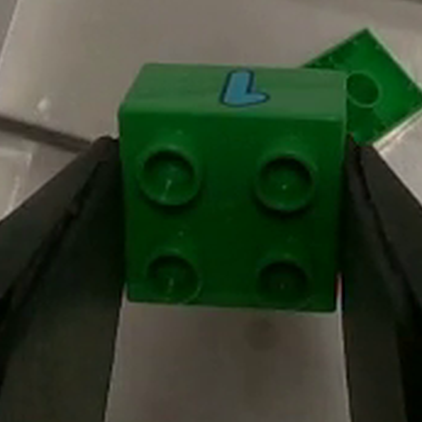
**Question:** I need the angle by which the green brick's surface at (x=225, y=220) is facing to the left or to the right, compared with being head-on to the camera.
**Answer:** 5 degrees to the left.

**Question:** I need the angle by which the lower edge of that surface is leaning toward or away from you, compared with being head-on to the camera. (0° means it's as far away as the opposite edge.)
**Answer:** 28 degrees away from me.

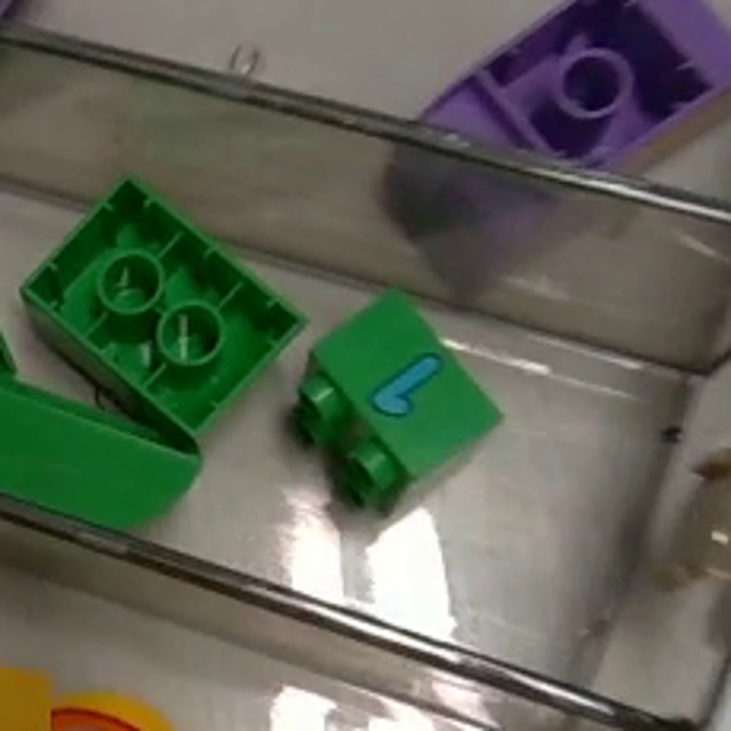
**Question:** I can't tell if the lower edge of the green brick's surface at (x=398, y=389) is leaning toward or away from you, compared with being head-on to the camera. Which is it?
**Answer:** Toward me.

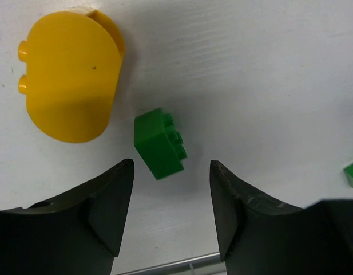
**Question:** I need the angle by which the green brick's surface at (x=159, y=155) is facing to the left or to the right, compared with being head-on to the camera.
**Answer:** 5 degrees to the right.

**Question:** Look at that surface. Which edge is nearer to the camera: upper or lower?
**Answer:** The upper edge.

